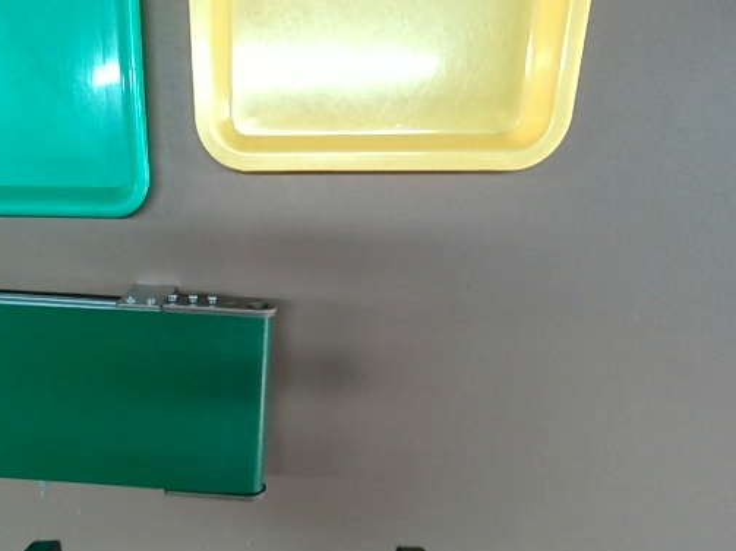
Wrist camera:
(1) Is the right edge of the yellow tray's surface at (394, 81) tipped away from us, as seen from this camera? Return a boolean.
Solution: true
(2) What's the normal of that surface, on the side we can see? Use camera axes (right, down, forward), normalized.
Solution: (0.13, 0.20, -0.97)
